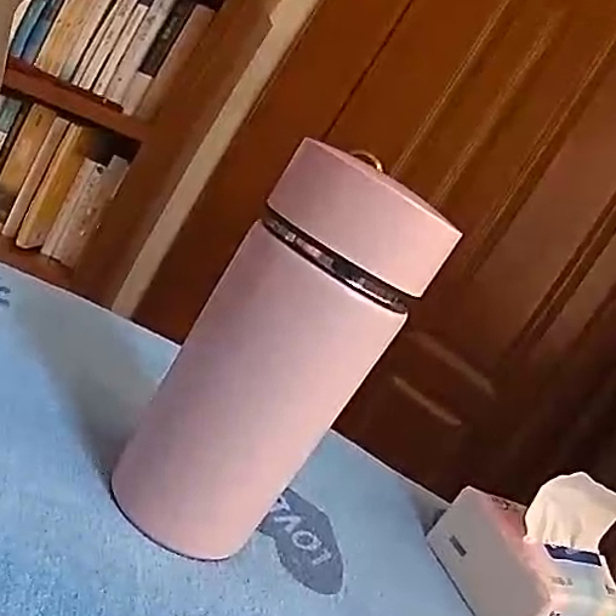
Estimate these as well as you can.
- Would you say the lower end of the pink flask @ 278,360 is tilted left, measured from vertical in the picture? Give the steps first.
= Ends: lower 156,542; upper 399,182
Result: yes
